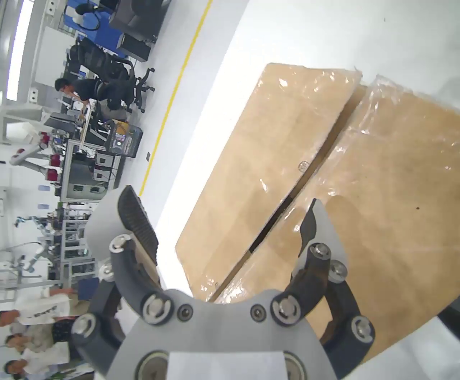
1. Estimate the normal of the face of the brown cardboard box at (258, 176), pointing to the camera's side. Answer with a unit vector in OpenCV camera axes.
(-0.68, -0.09, -0.72)
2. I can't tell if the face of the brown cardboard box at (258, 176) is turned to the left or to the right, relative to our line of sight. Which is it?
To the left.
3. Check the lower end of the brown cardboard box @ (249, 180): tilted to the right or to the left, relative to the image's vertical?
To the left.
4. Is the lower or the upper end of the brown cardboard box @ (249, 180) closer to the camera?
The upper end.
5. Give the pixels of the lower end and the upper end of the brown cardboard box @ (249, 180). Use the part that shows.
(184, 289) and (323, 53)
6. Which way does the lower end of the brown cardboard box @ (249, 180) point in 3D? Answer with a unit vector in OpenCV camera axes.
(-0.46, 0.83, 0.33)
